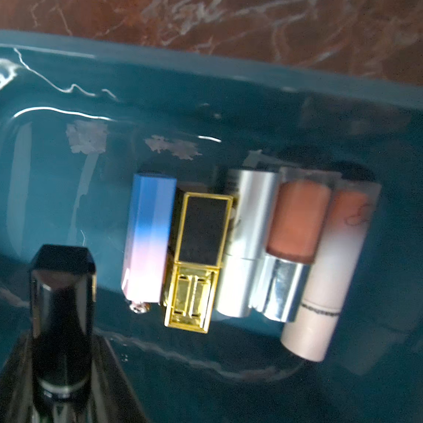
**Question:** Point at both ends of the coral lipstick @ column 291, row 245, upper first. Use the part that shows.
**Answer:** column 313, row 169 and column 269, row 318

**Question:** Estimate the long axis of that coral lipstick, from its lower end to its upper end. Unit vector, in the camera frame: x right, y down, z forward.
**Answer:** [0.22, -0.97, -0.09]

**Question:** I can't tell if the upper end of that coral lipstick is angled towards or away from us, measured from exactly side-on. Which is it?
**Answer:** towards us

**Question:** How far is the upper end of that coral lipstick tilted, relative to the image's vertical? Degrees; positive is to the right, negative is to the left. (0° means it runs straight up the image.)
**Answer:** 16

